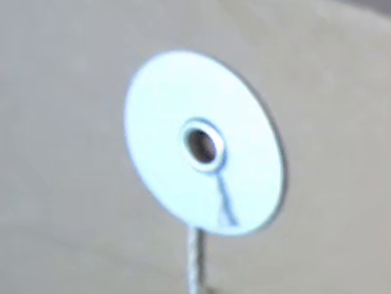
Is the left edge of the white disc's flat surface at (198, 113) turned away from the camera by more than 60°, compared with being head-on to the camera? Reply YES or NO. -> NO
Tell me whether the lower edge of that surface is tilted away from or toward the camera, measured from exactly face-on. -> away
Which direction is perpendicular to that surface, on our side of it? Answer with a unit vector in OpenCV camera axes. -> x=-0.71, y=0.32, z=-0.63
